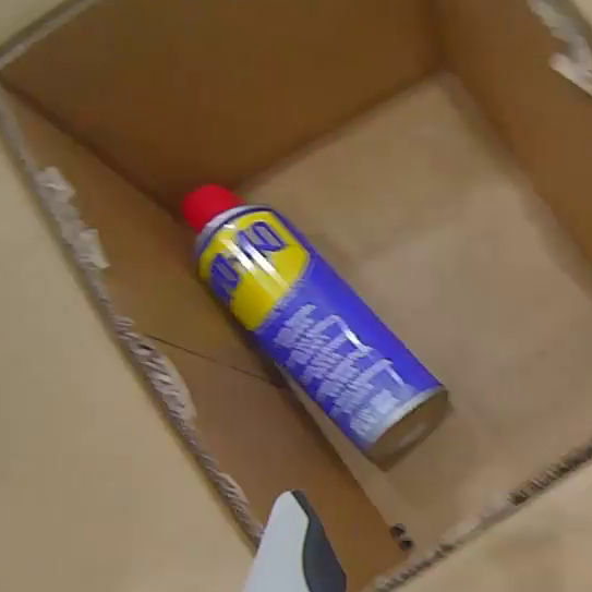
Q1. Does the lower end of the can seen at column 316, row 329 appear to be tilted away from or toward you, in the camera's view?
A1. Toward me

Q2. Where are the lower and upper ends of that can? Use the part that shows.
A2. column 414, row 444 and column 198, row 188

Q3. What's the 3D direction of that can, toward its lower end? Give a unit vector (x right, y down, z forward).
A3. [0.52, 0.68, -0.51]

